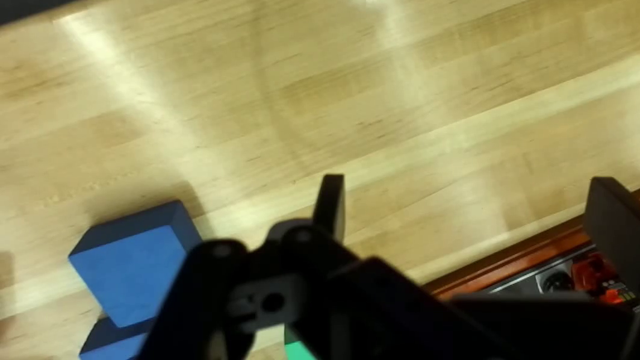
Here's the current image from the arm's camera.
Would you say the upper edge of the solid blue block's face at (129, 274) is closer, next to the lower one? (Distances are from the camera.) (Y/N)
Y
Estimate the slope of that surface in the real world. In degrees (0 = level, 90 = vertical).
1°
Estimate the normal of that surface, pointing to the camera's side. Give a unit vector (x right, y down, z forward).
(0.06, 0.44, -0.89)
